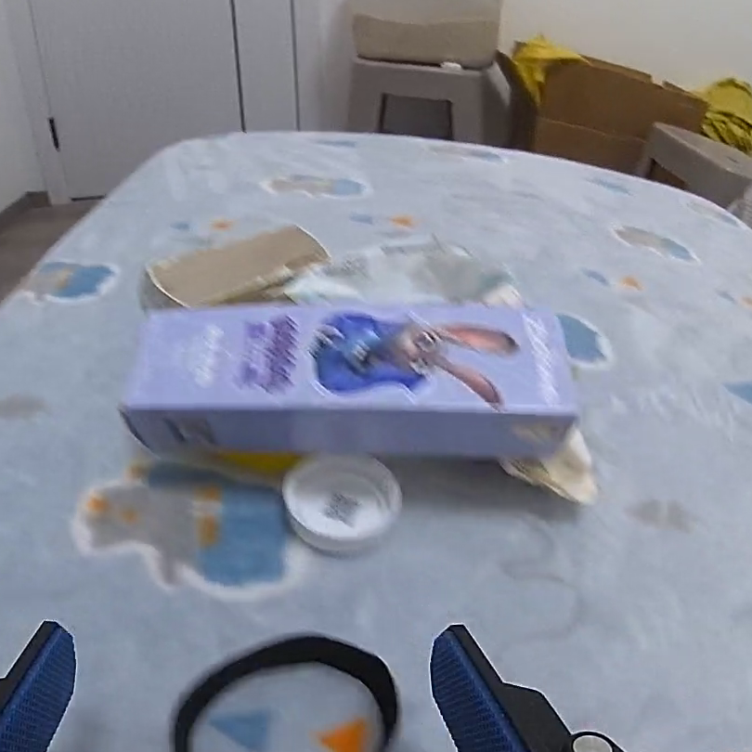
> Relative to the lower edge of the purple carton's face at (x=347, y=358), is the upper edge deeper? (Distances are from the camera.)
yes
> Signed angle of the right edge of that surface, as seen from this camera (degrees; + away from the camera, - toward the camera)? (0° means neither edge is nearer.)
-3
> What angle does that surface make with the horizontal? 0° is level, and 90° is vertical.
18°
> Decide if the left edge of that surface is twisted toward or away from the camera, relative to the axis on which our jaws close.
away from the camera
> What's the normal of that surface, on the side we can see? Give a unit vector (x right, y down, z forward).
[0.00, -0.57, -0.82]
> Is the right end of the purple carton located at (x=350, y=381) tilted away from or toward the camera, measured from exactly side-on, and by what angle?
toward the camera by 3°
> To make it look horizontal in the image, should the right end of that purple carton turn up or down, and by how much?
turn it up by 2°
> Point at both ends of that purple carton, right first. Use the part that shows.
(x=577, y=394) and (x=121, y=380)
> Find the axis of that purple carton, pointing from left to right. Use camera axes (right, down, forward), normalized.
[1.00, 0.03, -0.01]
